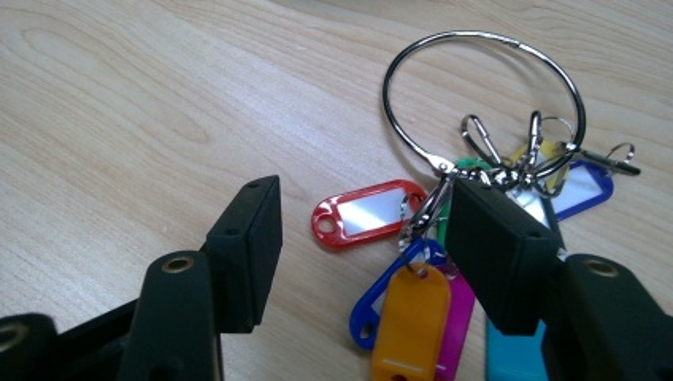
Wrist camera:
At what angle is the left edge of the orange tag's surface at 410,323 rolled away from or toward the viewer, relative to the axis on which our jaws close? 5° away
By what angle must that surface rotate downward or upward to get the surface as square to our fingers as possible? Turn it 22° down
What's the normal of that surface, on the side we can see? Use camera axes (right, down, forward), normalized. [-0.08, -0.07, -0.99]
